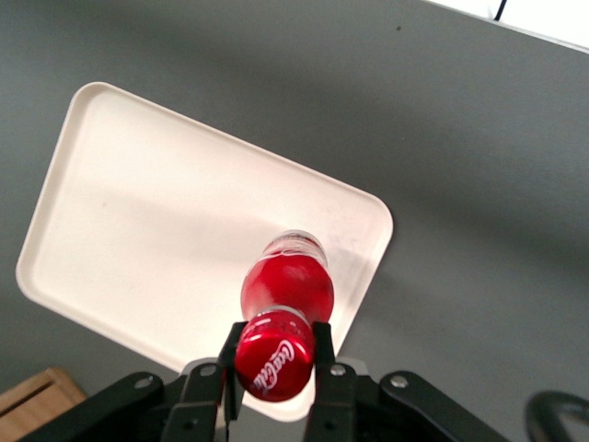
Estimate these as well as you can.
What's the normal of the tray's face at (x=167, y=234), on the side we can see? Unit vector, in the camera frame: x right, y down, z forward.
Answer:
[-0.13, 0.06, -0.99]
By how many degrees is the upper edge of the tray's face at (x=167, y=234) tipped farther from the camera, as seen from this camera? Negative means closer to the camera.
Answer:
-6
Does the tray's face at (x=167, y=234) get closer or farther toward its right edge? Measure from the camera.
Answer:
closer
